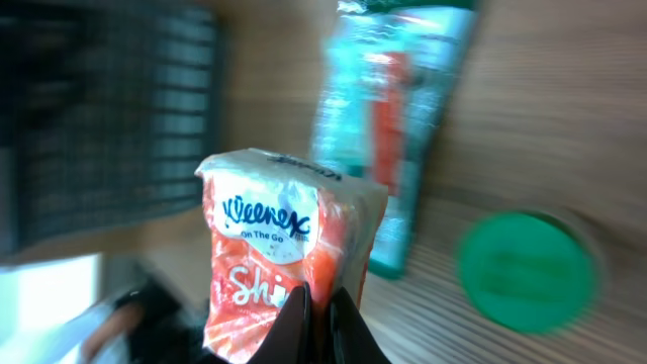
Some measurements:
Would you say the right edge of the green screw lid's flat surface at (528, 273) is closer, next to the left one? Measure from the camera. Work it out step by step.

Normal (right, down, forward): x=-0.69, y=0.00, z=-0.73
Result: yes

